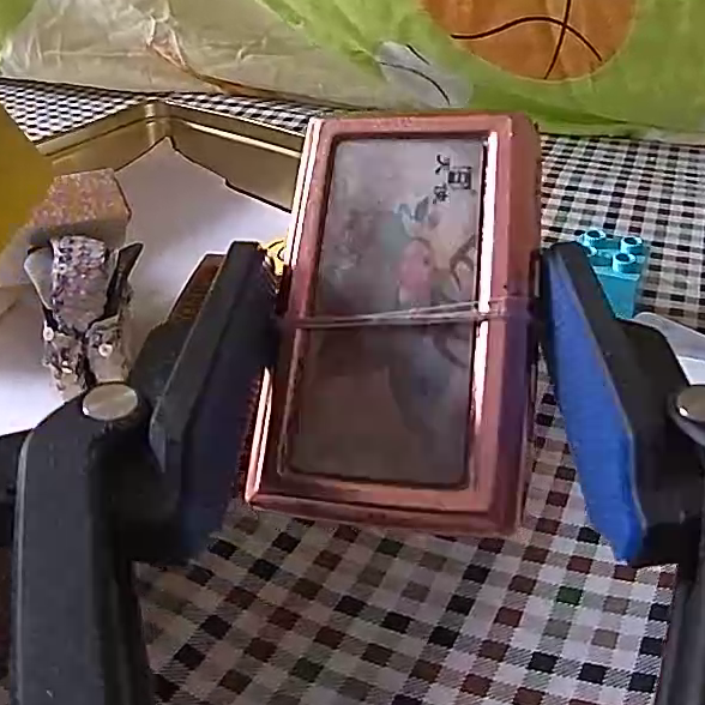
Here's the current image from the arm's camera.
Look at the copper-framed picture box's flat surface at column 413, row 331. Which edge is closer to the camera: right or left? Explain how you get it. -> Normal (right, down, forward): x=-0.25, y=-0.25, z=-0.94
Result: right
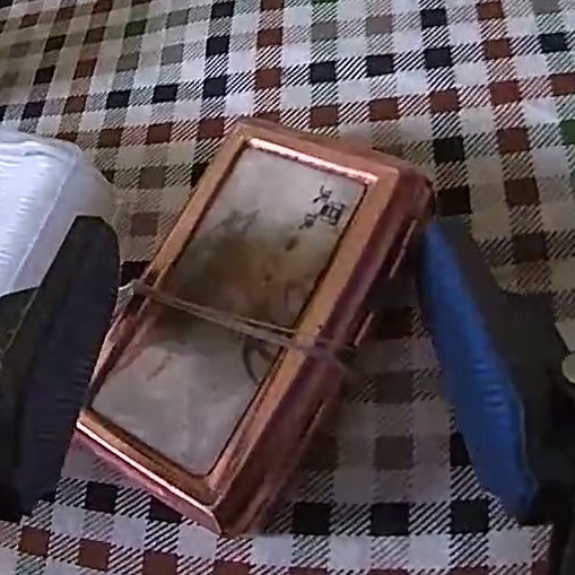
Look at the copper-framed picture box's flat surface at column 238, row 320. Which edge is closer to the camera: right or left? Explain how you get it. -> Normal (right, down, forward): x=-0.29, y=-0.34, z=-0.89
Result: right
